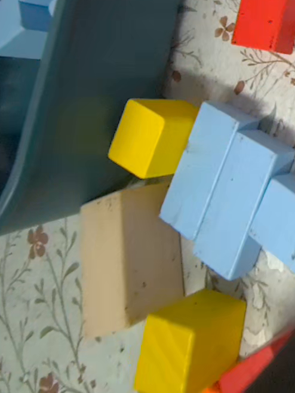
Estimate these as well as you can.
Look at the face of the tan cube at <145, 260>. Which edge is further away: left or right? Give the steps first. Normal (right, down, forward): (0.54, -0.17, -0.82)
Result: the right edge
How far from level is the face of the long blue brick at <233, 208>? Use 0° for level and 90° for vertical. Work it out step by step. Normal (right, down, forward): (-0.80, 0.08, -0.60)
Up: (-0.81, 0.07, -0.58)
Result: 1 deg
